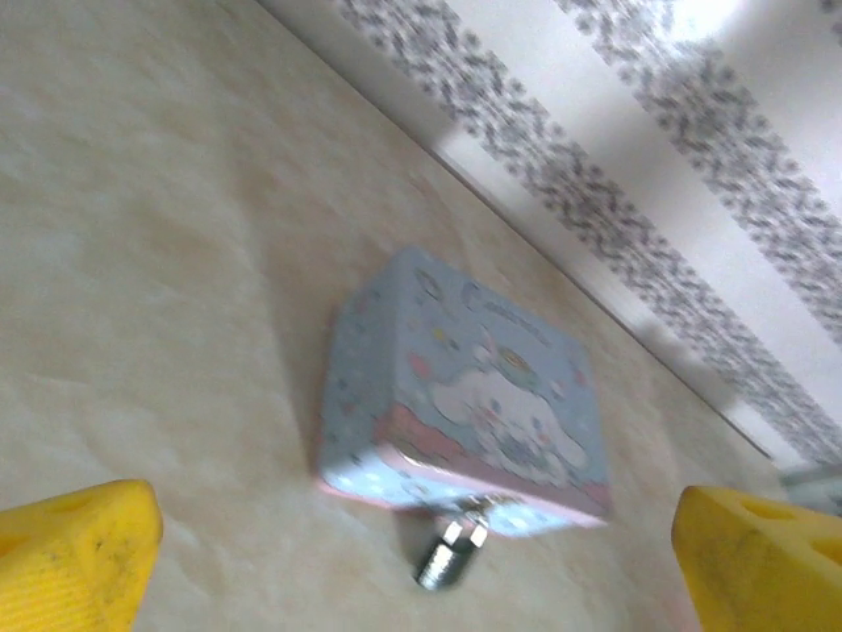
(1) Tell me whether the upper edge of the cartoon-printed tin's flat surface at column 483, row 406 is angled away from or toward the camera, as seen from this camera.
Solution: away
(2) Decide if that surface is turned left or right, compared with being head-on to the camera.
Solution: right
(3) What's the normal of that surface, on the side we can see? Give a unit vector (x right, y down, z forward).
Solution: (0.65, -0.43, -0.63)
